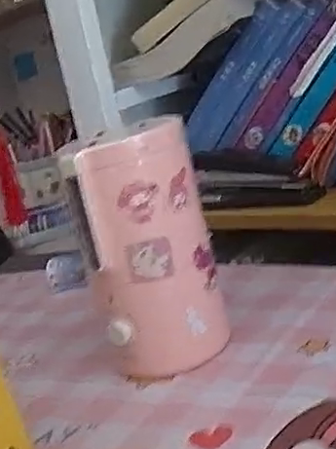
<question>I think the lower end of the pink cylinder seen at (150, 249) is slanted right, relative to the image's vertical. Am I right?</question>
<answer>yes</answer>
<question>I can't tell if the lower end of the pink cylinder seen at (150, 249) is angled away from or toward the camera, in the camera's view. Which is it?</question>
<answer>away from the camera</answer>
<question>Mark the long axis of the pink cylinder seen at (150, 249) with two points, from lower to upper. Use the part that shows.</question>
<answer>(175, 374) and (129, 123)</answer>
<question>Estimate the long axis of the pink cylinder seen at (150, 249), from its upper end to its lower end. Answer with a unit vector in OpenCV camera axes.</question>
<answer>(0.17, 0.96, 0.24)</answer>
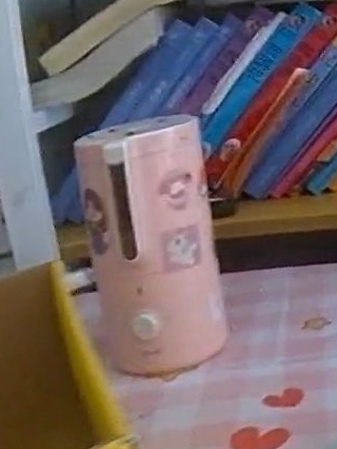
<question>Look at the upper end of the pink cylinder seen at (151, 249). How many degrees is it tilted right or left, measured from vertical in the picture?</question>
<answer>left by 7 deg</answer>
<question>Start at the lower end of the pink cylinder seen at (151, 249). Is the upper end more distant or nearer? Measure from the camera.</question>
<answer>nearer</answer>
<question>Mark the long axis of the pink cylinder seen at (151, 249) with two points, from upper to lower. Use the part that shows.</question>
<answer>(138, 122) and (169, 376)</answer>
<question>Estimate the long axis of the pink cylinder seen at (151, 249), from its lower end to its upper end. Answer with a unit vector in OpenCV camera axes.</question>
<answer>(-0.13, -0.95, -0.27)</answer>
